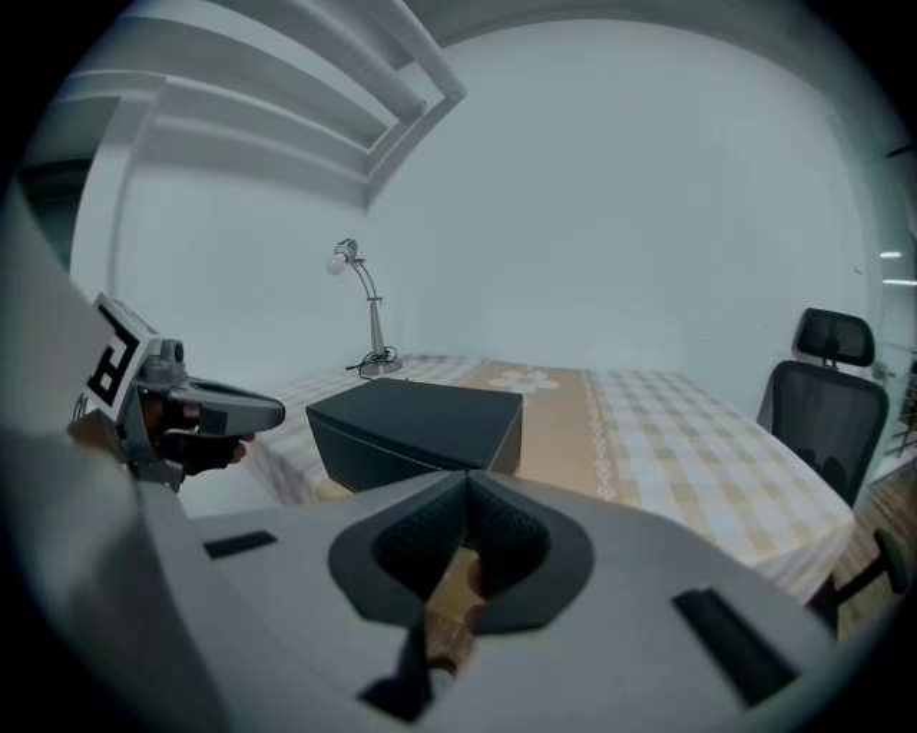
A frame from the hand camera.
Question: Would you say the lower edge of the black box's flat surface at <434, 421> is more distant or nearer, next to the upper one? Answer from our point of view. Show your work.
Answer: Normal (right, down, forward): [-0.03, -0.96, -0.27]
Result: nearer

